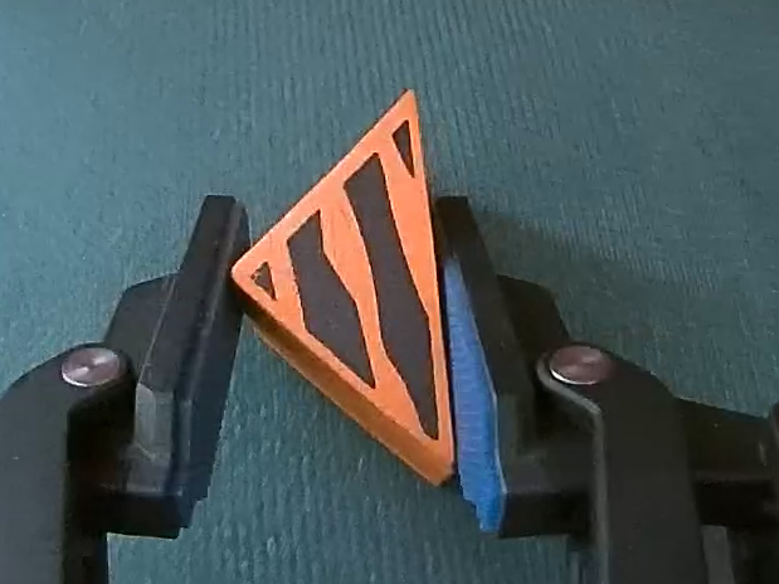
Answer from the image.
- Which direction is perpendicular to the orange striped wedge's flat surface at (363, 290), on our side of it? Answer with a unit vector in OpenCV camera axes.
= (0.02, -0.37, -0.93)
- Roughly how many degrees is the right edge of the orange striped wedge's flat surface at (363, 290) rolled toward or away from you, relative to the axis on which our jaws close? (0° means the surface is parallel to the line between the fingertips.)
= 3 degrees toward me
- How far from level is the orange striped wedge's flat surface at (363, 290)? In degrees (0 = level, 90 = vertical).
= 3 degrees
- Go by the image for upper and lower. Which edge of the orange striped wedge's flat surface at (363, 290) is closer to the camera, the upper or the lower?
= The lower edge
